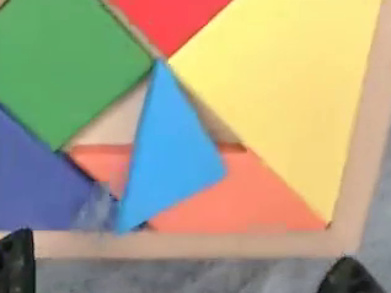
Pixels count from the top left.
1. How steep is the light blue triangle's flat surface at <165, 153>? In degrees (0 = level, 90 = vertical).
1 degree.
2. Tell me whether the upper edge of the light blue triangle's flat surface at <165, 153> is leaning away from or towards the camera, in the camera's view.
Towards.
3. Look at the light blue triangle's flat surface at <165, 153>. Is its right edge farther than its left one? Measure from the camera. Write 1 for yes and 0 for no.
1
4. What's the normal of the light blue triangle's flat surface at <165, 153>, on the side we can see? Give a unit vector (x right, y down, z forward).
x=0.18, y=0.44, z=-0.88
